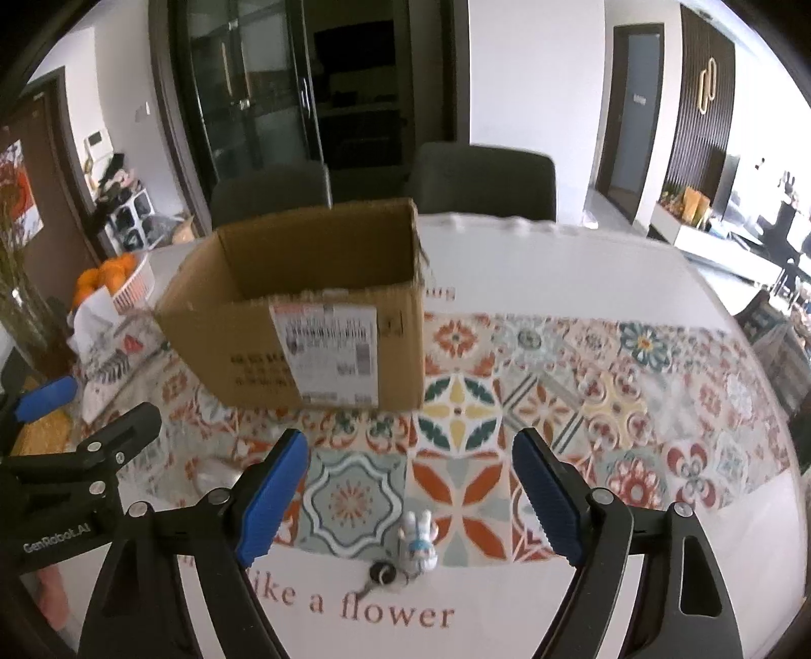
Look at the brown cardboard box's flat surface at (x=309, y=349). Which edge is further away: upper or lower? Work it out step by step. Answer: Normal (right, down, forward): [-0.01, 0.73, -0.69]
Result: the lower edge
